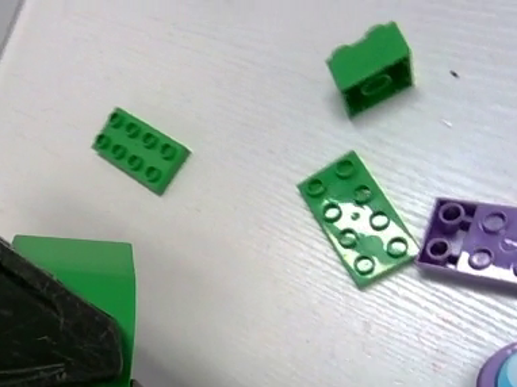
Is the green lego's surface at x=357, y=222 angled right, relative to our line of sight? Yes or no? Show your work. Normal (right, down, forward): x=-0.30, y=-0.29, z=-0.91
Result: no
